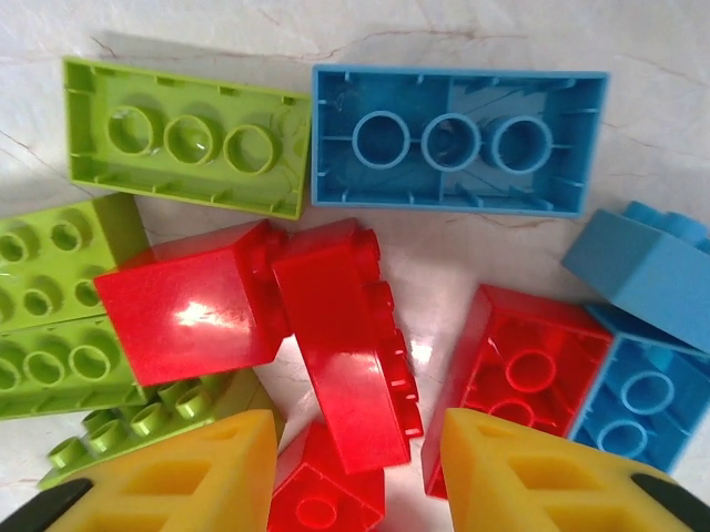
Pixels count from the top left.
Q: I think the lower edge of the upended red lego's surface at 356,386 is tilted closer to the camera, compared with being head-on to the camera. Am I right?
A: No.
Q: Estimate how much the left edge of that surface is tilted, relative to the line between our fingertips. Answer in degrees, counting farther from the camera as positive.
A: 3
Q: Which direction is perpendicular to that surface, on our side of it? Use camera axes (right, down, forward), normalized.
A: (-0.05, 0.31, -0.95)
